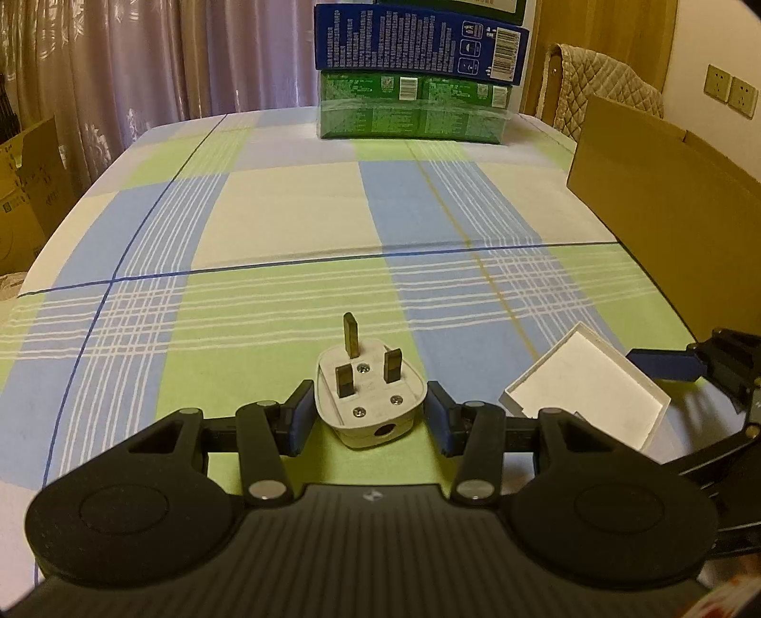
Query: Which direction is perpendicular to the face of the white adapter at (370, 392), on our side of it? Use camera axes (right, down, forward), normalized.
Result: x=0.08, y=-0.71, z=-0.70
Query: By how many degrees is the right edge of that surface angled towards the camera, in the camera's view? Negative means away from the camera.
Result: -4
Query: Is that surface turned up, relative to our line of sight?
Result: Yes
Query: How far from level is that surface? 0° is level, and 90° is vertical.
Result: 2°
